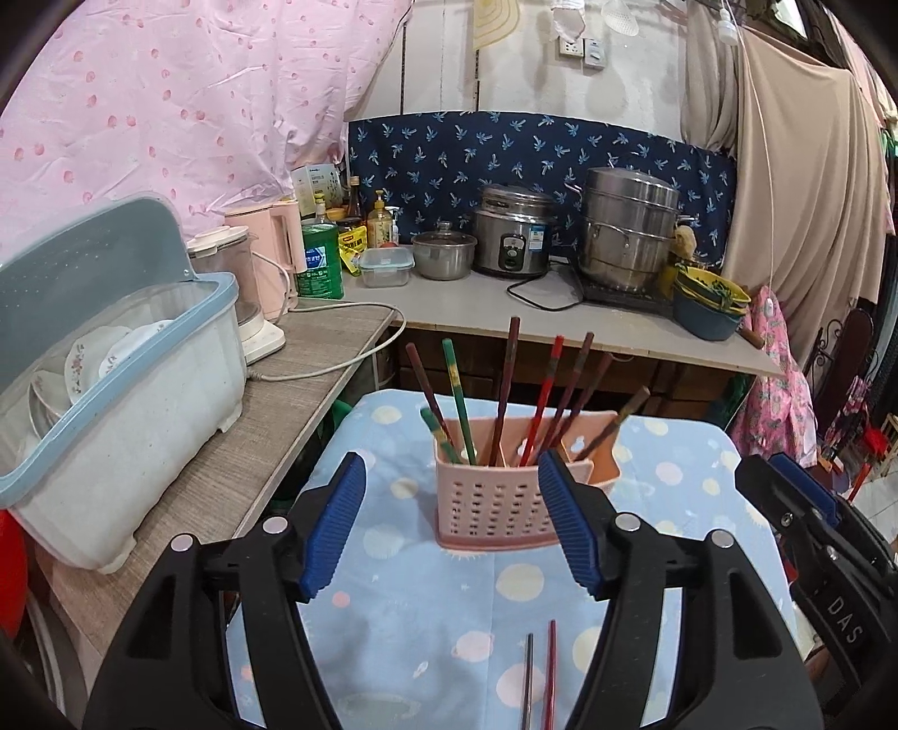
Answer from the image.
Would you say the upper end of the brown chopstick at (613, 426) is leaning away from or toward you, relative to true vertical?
Away from me.
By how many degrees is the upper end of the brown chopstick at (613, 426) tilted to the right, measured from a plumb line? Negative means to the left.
23
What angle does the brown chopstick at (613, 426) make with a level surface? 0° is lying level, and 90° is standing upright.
63°.
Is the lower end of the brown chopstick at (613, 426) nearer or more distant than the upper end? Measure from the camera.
More distant.
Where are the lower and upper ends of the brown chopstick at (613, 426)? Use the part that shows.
(576, 461) and (648, 388)
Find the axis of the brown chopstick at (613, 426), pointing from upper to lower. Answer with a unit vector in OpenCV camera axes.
x=-0.46, y=0.73, z=0.50
